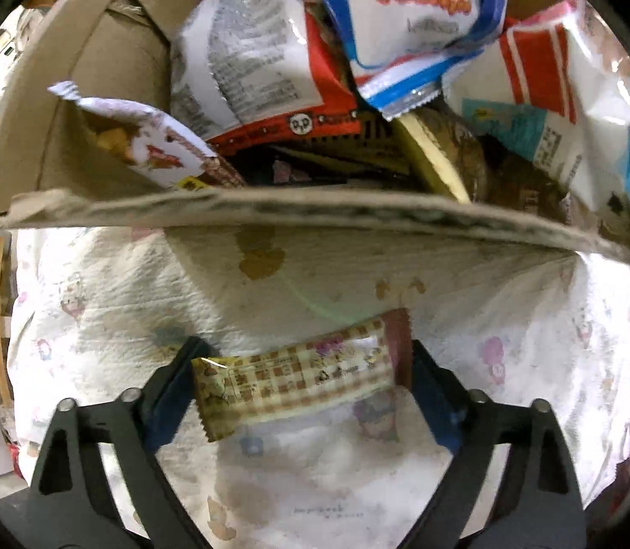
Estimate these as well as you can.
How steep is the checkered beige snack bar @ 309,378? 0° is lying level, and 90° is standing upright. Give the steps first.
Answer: Ends: right 417,338; left 197,404
Axis, left to right (right, down, forward): x=0.95, y=-0.28, z=0.14
Up: x=0.06, y=-0.14, z=-0.99
Result: 2°
